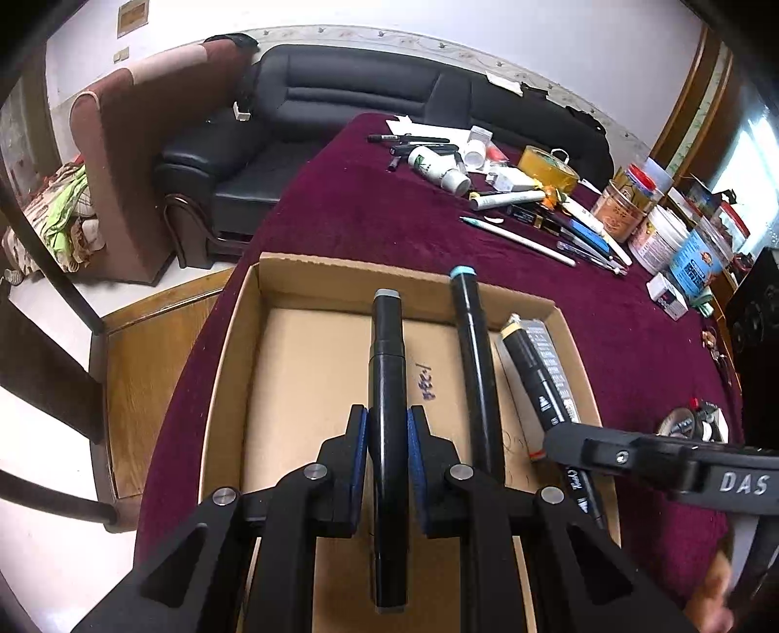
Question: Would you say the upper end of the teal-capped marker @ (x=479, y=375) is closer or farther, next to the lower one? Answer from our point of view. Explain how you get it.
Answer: Ends: upper (x=461, y=265); lower (x=489, y=485)
Axis, lower to upper (right, down, forward): (-0.06, -0.92, 0.38)
Result: farther

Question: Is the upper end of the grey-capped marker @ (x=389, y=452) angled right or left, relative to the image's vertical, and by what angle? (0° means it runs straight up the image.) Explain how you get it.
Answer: Ends: upper (x=387, y=288); lower (x=391, y=611)
Result: 1 degree left

